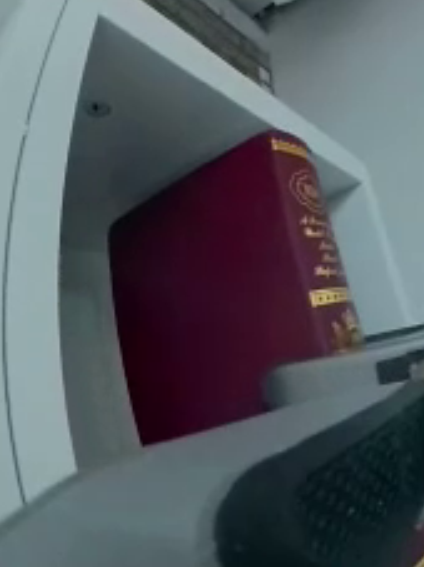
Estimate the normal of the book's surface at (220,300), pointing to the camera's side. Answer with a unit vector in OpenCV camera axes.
x=-0.75, y=-0.10, z=-0.65
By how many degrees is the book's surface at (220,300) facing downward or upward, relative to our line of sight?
up by 5 degrees
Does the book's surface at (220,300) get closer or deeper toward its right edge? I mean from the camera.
closer
